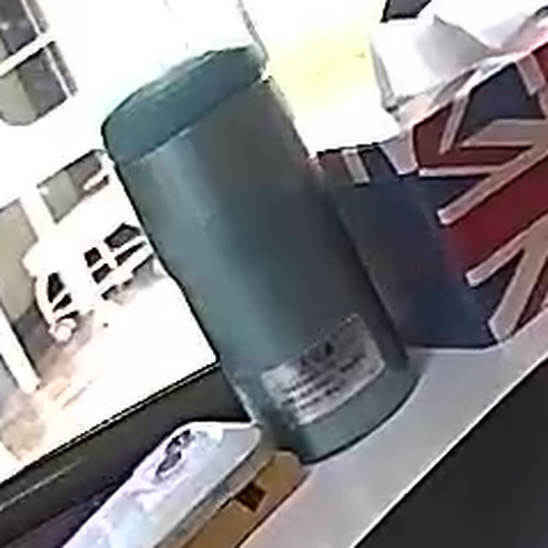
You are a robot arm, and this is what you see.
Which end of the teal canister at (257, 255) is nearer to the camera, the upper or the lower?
the upper end
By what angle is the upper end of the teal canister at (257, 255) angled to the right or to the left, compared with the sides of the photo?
to the left by 27 degrees
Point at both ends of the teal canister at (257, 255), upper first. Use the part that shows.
(166, 70) and (356, 440)
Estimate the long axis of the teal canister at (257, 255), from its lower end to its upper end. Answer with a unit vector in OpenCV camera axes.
[-0.49, -0.85, -0.20]
